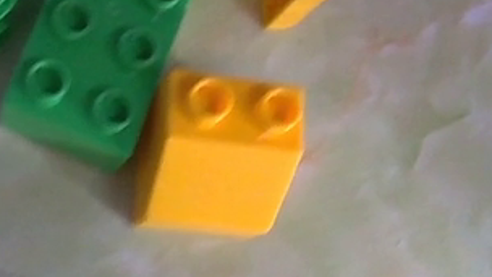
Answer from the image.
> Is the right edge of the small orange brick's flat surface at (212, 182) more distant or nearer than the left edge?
More distant.
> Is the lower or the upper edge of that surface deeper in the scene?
Lower.
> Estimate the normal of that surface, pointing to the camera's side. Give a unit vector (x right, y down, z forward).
x=0.24, y=0.56, z=-0.80
